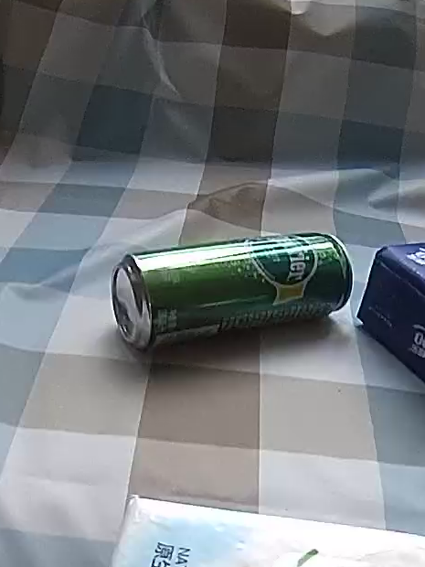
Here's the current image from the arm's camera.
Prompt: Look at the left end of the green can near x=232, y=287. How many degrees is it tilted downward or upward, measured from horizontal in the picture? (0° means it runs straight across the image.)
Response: Down by 9 degrees

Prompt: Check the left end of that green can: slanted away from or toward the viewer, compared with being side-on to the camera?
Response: Toward

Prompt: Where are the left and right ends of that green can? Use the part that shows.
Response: x=113, y=308 and x=352, y=269

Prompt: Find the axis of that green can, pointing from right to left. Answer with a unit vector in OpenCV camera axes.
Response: (-0.90, 0.15, -0.41)

